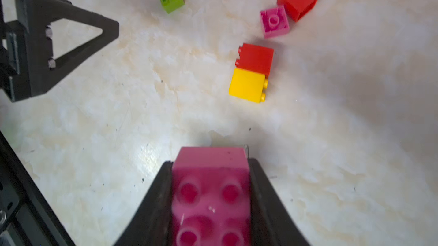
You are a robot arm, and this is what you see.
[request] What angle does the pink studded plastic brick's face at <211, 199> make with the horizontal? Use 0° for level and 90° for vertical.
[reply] 14°
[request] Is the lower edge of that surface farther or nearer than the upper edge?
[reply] farther
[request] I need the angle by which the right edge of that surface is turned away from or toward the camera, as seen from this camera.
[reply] 1° away
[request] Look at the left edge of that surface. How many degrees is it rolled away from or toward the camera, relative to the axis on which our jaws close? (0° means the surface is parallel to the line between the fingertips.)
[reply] 1° toward
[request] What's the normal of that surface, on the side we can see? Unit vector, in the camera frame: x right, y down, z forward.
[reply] x=0.06, y=0.12, z=-0.99
